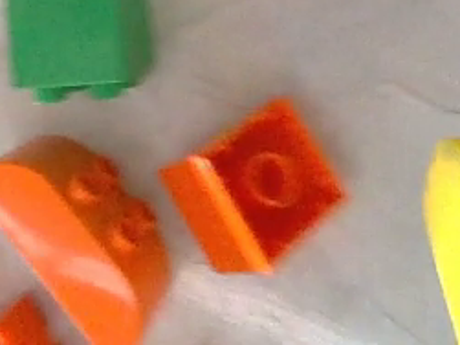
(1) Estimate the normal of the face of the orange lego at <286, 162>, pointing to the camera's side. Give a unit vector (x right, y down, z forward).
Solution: [0.43, -0.11, -0.90]
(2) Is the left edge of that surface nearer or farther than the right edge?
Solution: Nearer.
